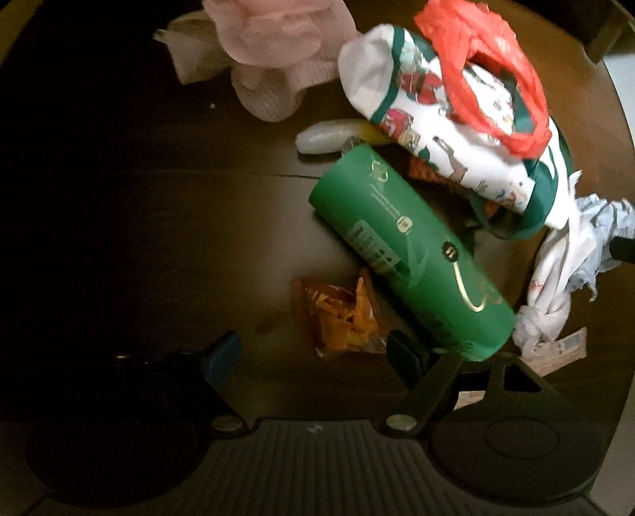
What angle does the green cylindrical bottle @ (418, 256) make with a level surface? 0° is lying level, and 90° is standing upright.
0 degrees
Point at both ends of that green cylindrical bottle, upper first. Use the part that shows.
(332, 167) and (495, 352)
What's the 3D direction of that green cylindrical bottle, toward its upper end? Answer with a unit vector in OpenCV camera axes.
[-0.69, -0.72, 0.04]
